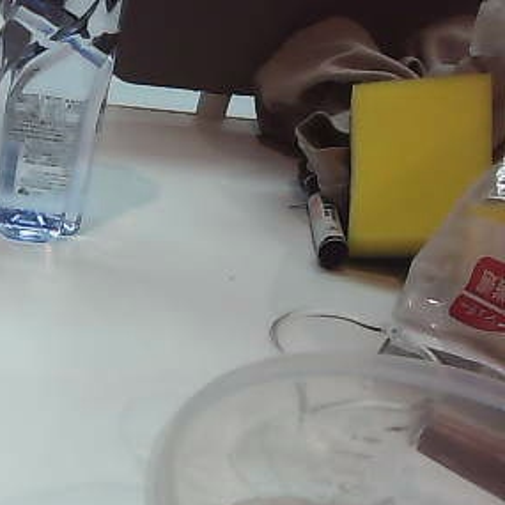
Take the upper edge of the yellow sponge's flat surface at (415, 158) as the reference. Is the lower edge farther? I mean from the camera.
no

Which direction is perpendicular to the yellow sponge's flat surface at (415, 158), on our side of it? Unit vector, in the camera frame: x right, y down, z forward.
[-0.09, -0.40, -0.91]

